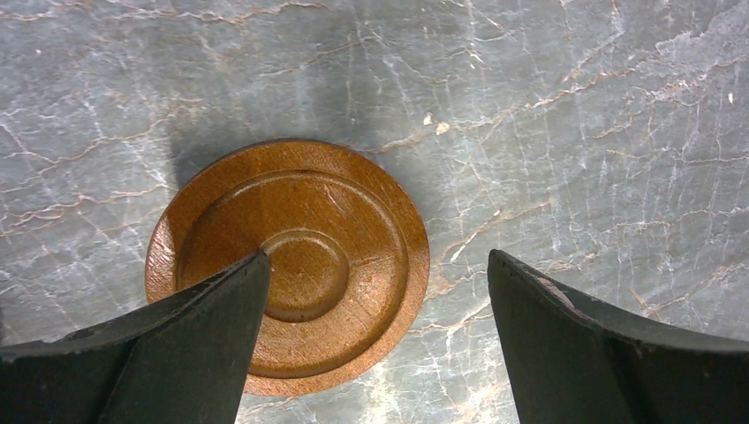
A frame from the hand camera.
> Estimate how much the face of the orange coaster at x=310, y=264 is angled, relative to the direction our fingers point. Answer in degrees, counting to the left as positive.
-16
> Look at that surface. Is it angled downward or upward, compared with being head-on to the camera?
down
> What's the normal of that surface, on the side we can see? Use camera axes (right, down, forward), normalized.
x=0.22, y=0.25, z=-0.94
